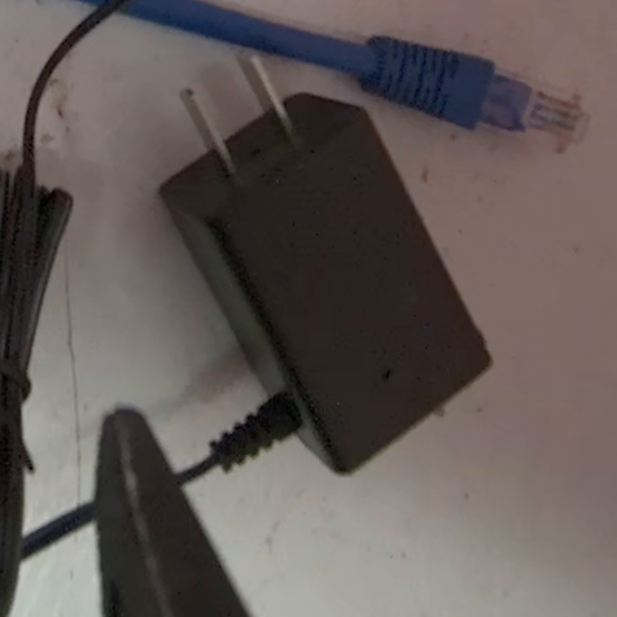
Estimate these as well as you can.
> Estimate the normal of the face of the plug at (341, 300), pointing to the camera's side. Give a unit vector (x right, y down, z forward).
[0.47, 0.30, -0.83]
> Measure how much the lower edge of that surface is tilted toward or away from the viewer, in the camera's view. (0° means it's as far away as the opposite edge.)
19° away.
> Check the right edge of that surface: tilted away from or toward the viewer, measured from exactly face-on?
Away.
